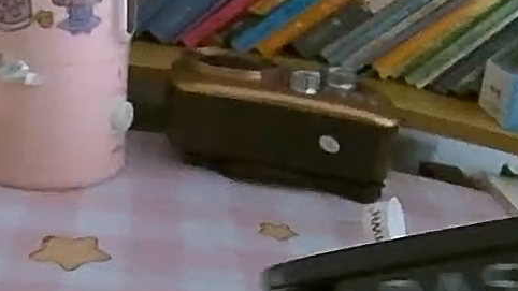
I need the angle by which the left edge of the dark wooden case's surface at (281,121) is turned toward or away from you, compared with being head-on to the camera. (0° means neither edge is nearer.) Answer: Toward me by 2°.
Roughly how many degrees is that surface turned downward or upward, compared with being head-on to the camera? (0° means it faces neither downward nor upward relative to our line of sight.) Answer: Downward by 14°.
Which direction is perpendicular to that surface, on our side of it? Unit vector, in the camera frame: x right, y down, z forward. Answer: x=0.01, y=0.27, z=-0.96
